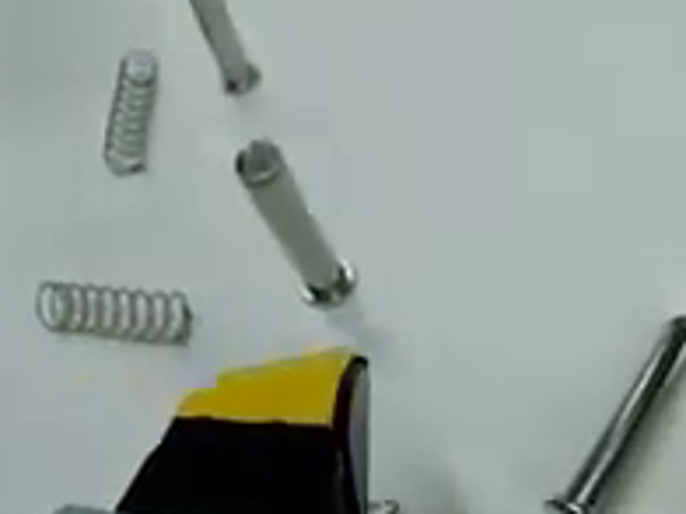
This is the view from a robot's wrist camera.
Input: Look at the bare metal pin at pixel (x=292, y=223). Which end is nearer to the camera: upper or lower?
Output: The upper end
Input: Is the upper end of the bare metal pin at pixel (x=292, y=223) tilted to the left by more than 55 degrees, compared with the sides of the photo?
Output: No
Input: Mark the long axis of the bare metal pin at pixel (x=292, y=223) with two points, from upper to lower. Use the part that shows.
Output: (x=248, y=144) and (x=340, y=301)
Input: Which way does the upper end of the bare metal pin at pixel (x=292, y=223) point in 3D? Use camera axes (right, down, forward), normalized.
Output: [-0.28, -0.52, -0.81]
